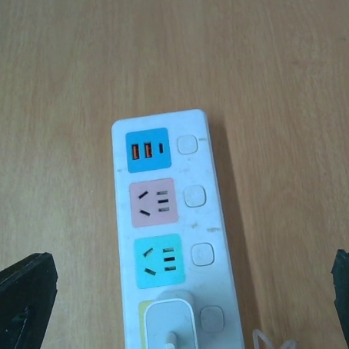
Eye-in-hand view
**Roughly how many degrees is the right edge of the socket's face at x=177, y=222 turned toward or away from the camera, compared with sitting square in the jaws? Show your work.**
Normal (right, down, forward): (-0.08, -0.27, -0.96)
Line between the fingertips: (1.00, 0.00, -0.07)
Result: toward by 1 degree

